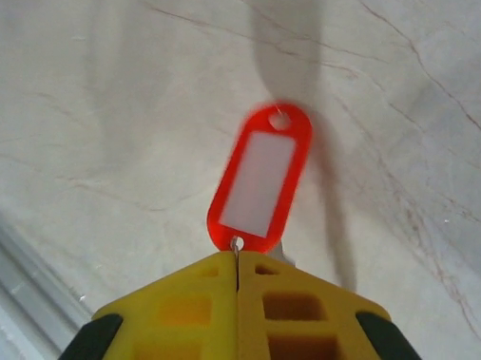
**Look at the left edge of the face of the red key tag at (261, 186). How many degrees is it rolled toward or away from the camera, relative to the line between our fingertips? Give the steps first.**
Normal (right, down, forward): [-0.01, -0.23, -0.97]
Line between the fingertips: [1.00, -0.01, 0.01]
Result: 1° away from the camera.

